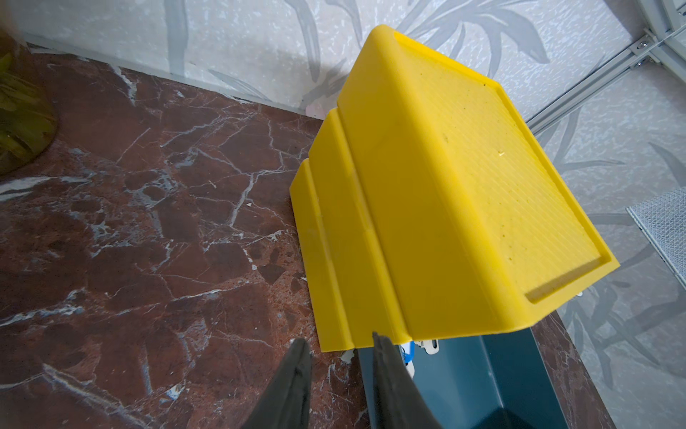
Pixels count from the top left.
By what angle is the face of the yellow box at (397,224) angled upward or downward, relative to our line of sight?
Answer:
4 degrees downward
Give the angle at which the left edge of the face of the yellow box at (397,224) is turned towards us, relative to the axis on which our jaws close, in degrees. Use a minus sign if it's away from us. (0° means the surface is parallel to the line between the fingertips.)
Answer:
-57
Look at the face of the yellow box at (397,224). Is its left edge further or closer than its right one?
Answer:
further
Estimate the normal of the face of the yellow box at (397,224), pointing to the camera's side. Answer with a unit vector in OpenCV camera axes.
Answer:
x=-0.83, y=0.02, z=-0.55
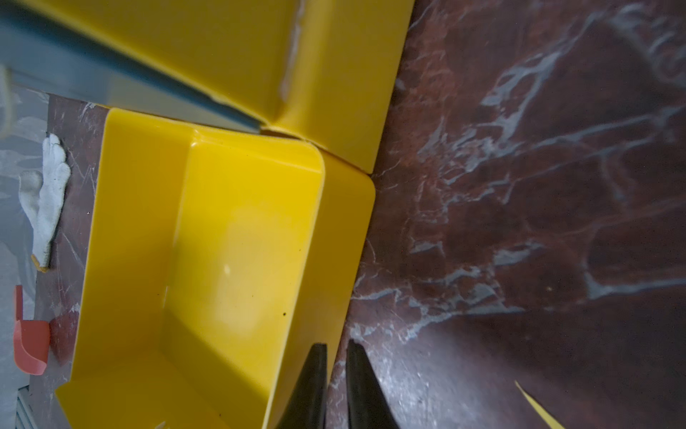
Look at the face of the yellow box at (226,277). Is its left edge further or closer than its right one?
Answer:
further
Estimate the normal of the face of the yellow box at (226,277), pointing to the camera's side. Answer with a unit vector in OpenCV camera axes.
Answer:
x=-0.47, y=-0.02, z=-0.88
